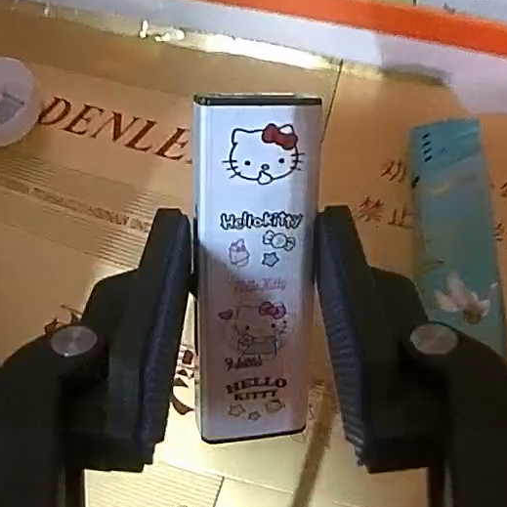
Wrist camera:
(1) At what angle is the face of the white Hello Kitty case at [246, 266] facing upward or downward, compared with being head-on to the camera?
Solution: 16° downward
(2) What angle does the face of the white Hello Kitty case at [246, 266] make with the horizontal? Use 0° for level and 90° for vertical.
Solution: 34°
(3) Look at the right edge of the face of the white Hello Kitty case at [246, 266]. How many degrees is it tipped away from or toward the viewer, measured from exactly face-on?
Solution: 5° away from the viewer
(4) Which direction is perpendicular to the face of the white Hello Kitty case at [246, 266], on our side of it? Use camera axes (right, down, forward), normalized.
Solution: (0.09, 0.26, -0.96)
